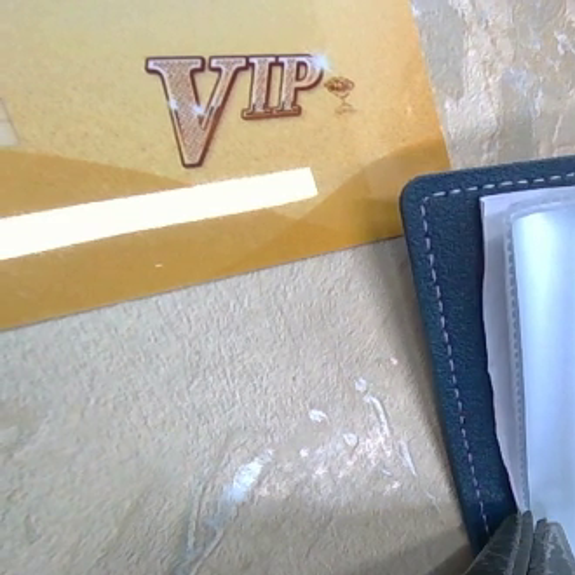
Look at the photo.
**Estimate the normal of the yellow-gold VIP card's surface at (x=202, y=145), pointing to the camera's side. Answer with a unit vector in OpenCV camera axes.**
(0.39, -0.10, -0.91)

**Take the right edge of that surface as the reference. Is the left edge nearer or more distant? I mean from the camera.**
nearer

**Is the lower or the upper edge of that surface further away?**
upper

